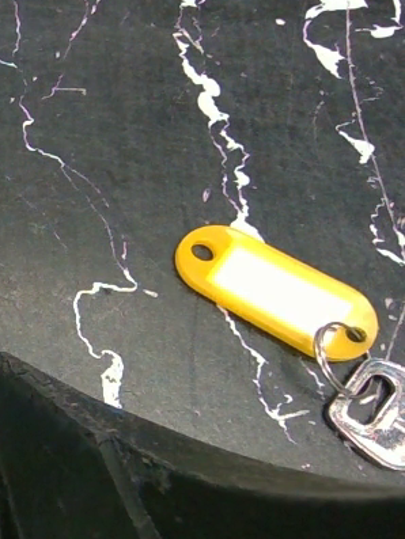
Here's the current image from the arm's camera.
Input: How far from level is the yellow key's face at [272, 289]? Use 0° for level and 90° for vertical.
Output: 6°.
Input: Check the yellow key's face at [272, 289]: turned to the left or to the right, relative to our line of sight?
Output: Right.
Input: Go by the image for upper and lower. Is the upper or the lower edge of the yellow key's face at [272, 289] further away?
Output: Upper.
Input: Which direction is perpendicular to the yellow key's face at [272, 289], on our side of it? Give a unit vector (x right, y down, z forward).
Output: [0.31, -0.38, -0.87]
